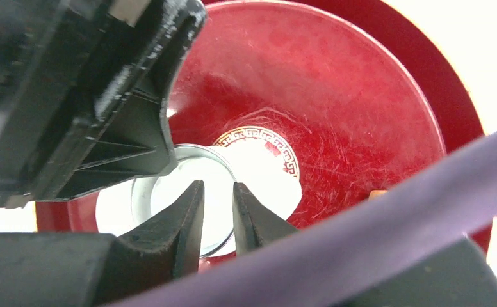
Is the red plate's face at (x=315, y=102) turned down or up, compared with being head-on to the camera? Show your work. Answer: Normal (right, down, forward): (0.01, -0.13, -0.99)
Result: up
